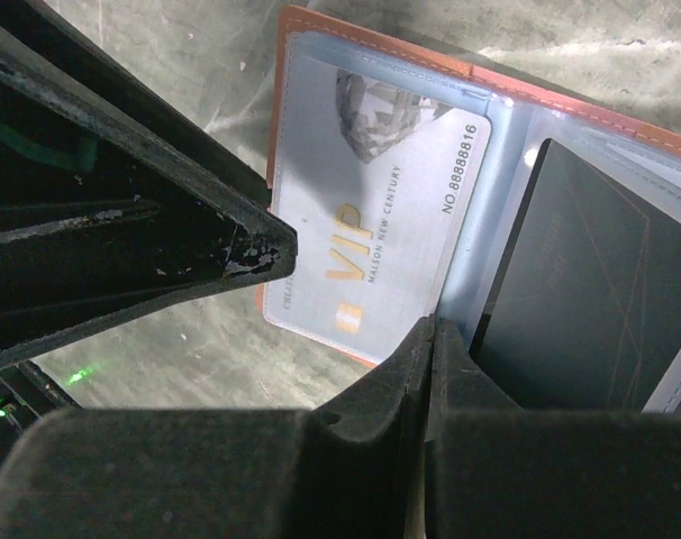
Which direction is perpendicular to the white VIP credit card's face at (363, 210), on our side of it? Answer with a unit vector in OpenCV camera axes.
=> x=-0.52, y=0.37, z=-0.77
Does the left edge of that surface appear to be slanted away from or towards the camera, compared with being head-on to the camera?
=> away from the camera
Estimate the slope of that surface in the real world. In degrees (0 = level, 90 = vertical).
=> 5°
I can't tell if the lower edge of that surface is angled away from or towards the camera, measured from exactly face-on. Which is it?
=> away from the camera
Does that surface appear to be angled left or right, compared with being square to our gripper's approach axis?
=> left
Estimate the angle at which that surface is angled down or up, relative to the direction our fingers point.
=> up by 27°
